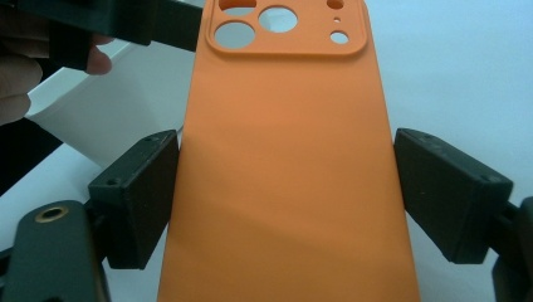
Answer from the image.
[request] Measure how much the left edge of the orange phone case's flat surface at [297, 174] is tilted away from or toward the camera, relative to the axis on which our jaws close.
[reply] 1 deg away.
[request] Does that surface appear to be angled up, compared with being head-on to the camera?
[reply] Yes.
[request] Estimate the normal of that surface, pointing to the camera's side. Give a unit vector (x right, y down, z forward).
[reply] [-0.01, -0.36, -0.93]
